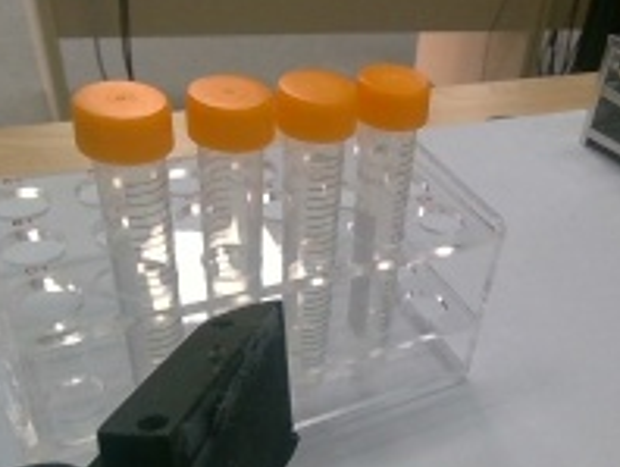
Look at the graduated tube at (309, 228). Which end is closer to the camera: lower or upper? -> the upper end
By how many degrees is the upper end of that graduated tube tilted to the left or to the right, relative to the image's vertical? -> 2 deg to the right
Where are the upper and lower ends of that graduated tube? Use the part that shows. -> (314, 71) and (304, 377)
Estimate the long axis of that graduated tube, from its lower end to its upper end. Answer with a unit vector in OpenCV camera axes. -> [0.04, -0.83, -0.55]
